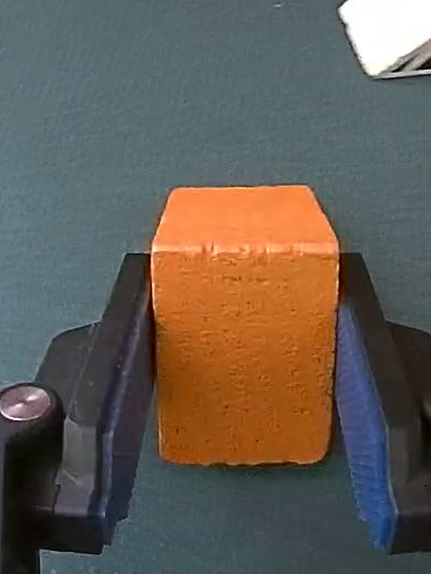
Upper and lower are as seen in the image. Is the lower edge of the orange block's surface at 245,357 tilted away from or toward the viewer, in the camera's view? Away from the viewer.
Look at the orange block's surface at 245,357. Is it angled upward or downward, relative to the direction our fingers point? Upward.
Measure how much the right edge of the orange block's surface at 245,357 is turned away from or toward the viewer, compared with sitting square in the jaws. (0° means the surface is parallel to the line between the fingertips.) 0 degrees.
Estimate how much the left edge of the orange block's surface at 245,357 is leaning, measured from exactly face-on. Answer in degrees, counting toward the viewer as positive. 0
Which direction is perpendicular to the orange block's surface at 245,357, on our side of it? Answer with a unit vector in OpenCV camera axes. [-0.04, 0.38, -0.92]
